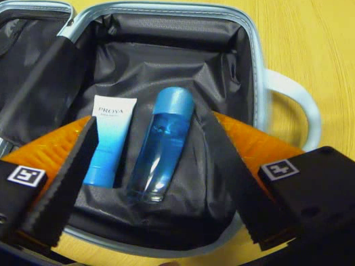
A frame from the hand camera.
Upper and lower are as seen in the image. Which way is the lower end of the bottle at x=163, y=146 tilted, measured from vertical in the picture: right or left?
left
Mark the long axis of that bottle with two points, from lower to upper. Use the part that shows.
x=143, y=203 and x=180, y=87
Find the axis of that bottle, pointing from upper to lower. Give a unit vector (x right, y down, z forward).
[-0.22, 0.97, -0.08]
